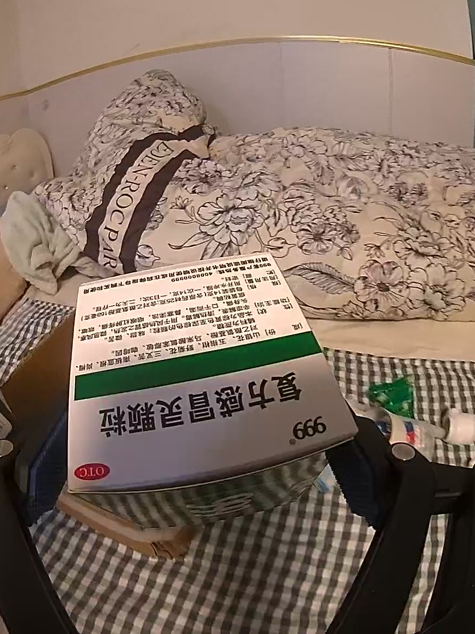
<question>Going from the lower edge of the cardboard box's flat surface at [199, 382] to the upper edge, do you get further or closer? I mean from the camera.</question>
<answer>Further.</answer>
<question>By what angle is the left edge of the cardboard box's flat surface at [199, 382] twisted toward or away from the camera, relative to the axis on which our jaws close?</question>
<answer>4 deg away.</answer>
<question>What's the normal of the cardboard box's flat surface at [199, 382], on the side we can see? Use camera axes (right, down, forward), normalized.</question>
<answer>x=0.01, y=-0.65, z=-0.76</answer>
